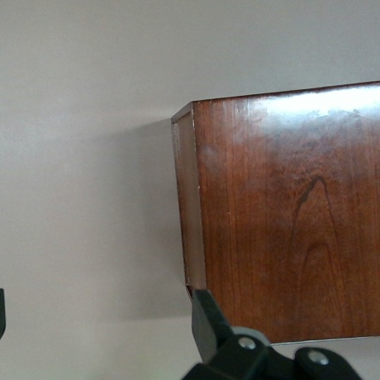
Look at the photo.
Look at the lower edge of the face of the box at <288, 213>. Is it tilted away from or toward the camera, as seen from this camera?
away from the camera
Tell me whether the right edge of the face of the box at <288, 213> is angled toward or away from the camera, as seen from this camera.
away from the camera
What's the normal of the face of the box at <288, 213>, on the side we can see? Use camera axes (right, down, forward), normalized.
(0.18, 0.11, -0.98)
